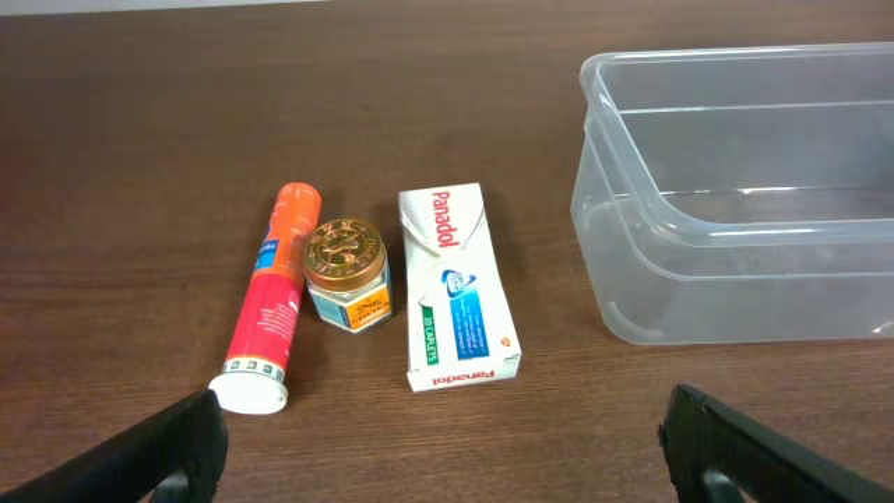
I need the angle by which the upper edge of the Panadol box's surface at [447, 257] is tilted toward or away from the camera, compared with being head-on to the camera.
away by 40 deg
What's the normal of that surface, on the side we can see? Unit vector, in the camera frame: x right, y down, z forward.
[-0.07, -0.65, -0.76]
